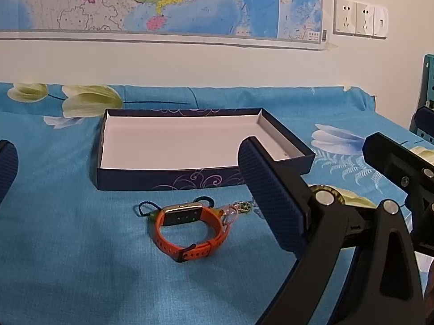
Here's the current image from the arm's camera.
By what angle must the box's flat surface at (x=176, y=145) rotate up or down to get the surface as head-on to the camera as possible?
Turn it 60° down
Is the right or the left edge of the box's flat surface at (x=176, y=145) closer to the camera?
The left edge
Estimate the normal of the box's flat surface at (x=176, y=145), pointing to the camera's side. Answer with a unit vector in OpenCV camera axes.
(0.15, -0.83, -0.53)
